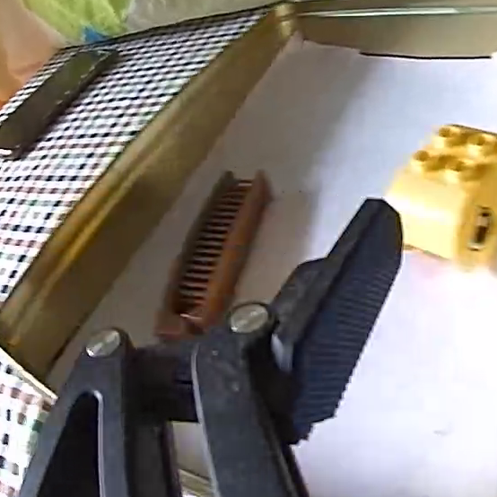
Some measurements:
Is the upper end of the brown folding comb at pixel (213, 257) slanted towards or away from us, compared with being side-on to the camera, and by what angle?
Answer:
37° away
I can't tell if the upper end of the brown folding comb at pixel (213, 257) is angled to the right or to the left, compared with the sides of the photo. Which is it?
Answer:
right
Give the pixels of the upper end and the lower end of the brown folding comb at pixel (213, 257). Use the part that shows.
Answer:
(255, 168) and (176, 347)
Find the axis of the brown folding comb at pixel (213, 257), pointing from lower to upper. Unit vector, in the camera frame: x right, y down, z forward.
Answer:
(0.32, -0.72, 0.62)
